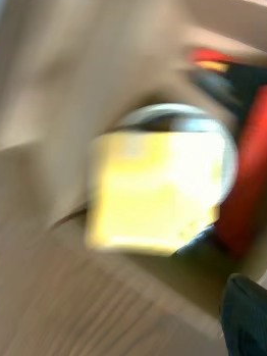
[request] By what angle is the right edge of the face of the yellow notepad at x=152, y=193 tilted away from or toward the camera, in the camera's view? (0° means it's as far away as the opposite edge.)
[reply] toward by 18 degrees
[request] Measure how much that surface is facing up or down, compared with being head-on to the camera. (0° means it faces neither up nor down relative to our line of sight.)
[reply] down by 7 degrees
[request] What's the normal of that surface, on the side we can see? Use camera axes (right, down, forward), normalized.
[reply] x=-0.36, y=0.07, z=-0.93
